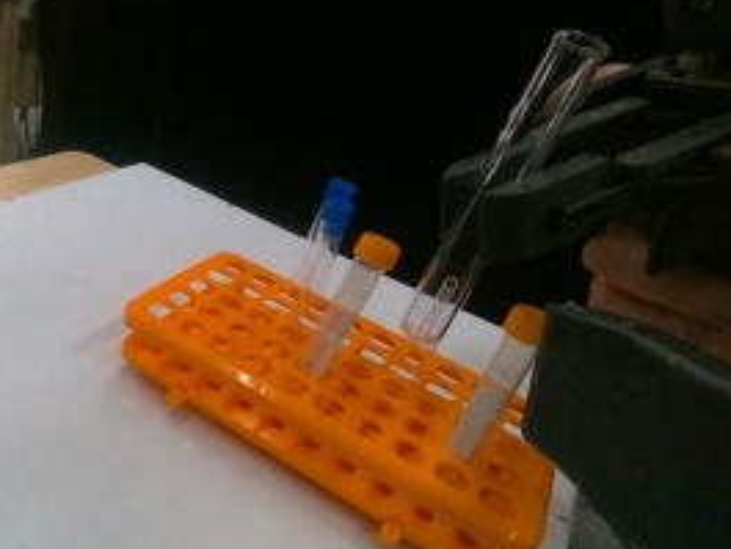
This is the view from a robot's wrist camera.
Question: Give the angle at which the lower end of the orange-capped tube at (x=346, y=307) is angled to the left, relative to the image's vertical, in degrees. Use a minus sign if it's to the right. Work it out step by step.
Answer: Ends: lower (x=309, y=373); upper (x=384, y=238)
Result: 29

